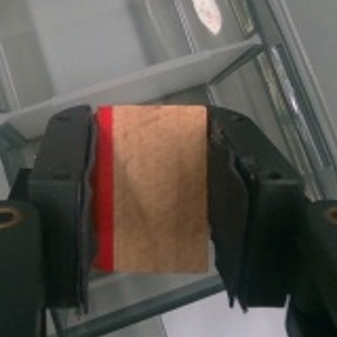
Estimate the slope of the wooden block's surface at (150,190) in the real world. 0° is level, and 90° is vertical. 13°
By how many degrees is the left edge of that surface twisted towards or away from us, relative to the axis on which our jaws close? 1° away
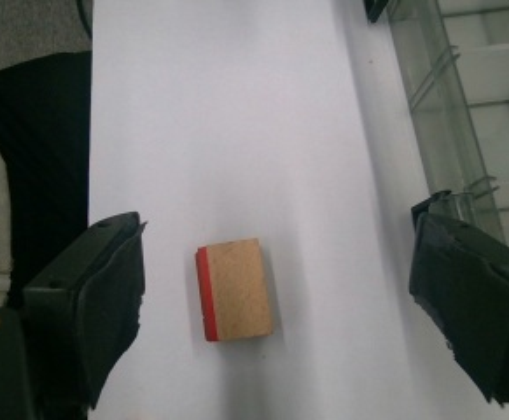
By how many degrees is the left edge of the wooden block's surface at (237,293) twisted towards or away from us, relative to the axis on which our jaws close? 2° away
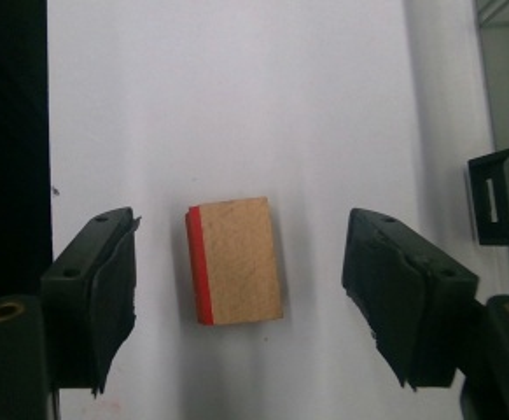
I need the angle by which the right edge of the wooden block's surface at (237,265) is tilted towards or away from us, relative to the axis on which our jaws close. 4° towards
